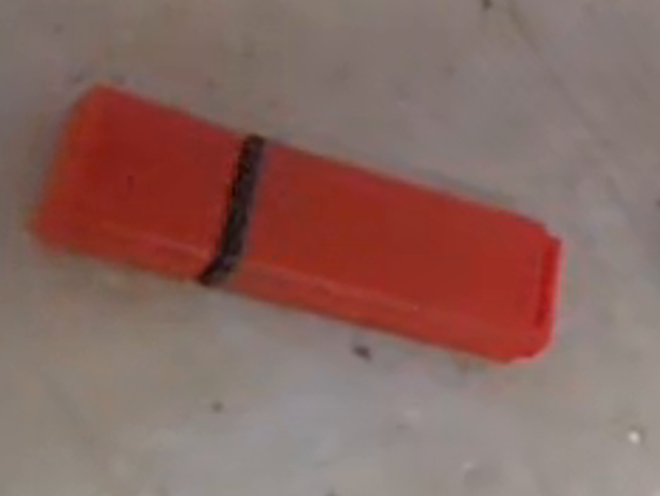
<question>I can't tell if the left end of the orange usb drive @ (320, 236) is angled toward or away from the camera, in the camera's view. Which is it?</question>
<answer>Toward the camera</answer>
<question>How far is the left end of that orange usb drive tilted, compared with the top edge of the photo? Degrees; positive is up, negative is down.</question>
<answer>16</answer>
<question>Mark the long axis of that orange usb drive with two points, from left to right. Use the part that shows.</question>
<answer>(51, 159) and (561, 305)</answer>
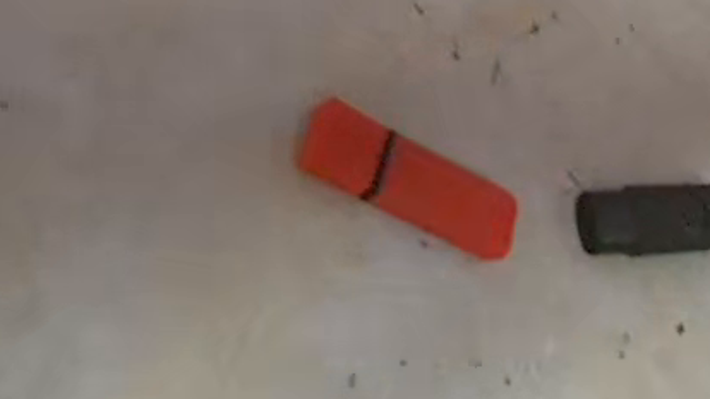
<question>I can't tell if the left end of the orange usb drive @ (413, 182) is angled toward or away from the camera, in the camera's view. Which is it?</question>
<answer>Toward the camera</answer>
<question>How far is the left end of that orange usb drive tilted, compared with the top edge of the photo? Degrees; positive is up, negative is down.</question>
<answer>27</answer>
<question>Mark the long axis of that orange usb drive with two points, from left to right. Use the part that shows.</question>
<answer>(305, 127) and (517, 235)</answer>
